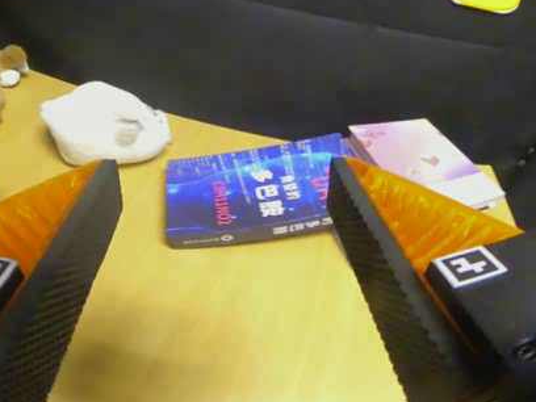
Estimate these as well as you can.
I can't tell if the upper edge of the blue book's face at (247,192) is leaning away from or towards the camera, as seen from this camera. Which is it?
away
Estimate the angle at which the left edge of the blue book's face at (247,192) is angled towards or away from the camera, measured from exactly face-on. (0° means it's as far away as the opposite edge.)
8° away
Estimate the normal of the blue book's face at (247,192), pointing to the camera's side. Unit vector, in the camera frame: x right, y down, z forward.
(-0.08, -0.62, -0.78)
